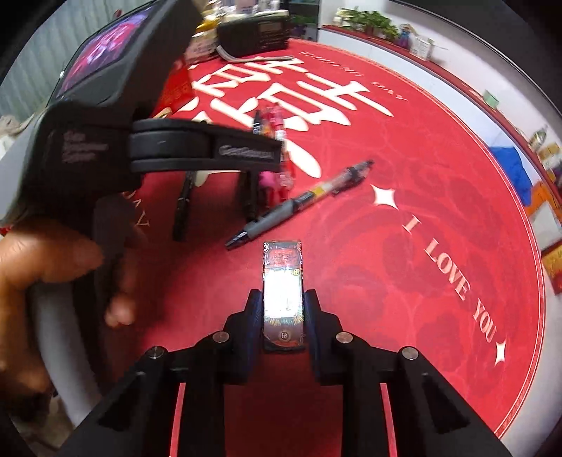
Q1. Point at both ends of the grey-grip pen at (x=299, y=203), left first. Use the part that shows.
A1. (x=225, y=246) and (x=375, y=163)

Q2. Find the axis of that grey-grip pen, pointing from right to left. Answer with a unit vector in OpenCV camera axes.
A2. x=-0.83, y=0.49, z=-0.28

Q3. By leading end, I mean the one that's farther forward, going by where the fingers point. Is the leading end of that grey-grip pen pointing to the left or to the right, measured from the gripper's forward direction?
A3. right

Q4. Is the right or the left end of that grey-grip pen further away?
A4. right

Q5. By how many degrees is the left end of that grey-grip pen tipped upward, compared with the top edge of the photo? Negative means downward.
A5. -29

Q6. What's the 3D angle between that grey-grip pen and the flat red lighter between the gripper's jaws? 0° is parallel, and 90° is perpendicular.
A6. 55°

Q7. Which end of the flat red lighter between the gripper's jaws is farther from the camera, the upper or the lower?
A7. upper

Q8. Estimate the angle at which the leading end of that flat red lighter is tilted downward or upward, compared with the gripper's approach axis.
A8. 48° up

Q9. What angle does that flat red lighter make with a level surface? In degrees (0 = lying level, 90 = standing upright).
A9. 3°

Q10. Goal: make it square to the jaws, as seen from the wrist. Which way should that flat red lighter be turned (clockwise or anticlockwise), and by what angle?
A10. 0°

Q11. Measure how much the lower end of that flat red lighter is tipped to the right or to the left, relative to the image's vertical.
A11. 0°

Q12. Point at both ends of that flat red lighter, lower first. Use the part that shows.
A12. (x=282, y=351) and (x=283, y=240)

